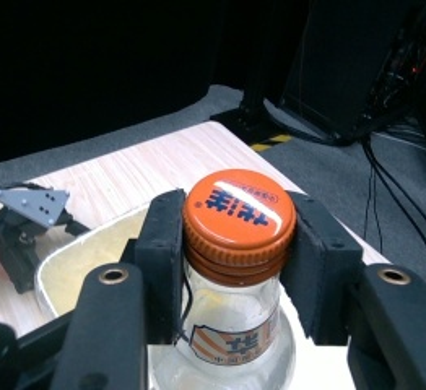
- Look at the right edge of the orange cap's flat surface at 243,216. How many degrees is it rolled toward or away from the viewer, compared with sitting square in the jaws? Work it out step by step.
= Normal (right, down, forward): x=0.04, y=-0.76, z=-0.65
Line between the fingertips: x=1.00, y=0.01, z=0.04
Result: 0 deg.
